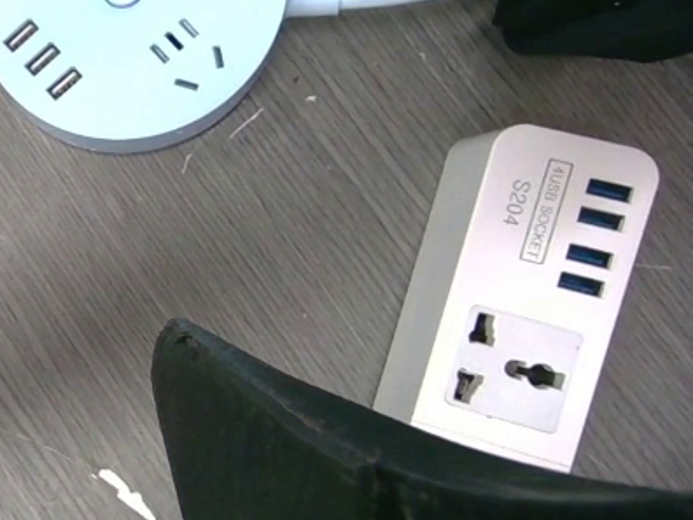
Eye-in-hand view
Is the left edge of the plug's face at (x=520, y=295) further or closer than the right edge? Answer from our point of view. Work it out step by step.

Normal (right, down, forward): (0.31, -0.01, -0.95)
Result: Closer

